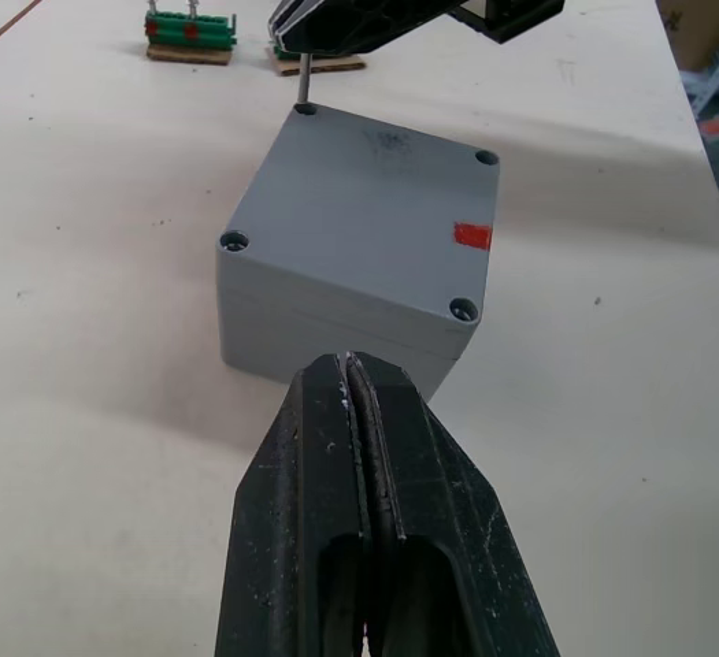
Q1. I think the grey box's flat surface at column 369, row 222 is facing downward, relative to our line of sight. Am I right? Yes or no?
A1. No.

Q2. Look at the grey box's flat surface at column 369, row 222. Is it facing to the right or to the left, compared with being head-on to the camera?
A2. To the right.

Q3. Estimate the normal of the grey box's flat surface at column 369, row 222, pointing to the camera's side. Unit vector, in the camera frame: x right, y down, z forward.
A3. x=0.21, y=-0.58, z=-0.79

